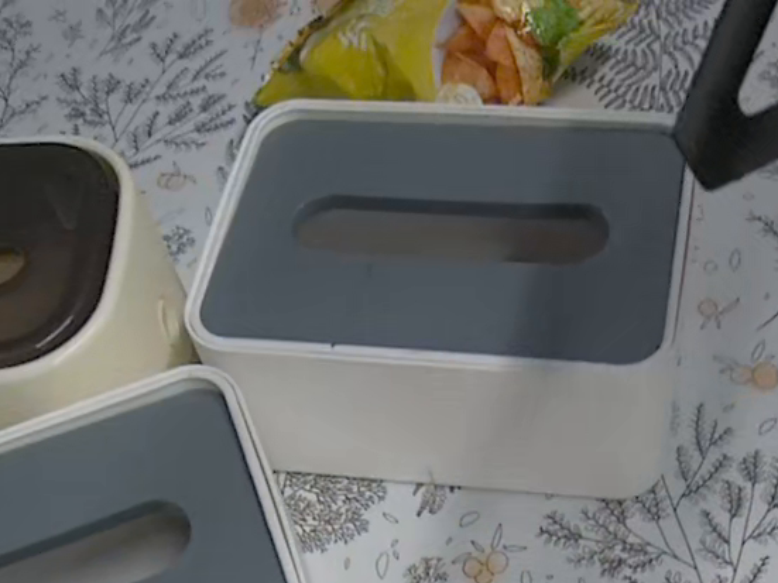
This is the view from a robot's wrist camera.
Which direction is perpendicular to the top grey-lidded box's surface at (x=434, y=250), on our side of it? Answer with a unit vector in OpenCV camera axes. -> x=-0.17, y=-0.76, z=-0.62
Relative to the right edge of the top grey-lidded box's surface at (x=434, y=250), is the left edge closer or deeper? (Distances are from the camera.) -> deeper
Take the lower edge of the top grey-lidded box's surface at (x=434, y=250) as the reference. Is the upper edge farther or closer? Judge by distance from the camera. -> farther
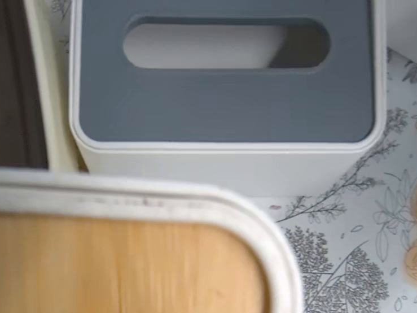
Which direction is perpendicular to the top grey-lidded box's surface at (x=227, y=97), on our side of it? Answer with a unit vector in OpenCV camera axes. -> x=0.11, y=-0.47, z=-0.87
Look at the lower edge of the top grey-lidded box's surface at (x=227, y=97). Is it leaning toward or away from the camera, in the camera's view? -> toward the camera
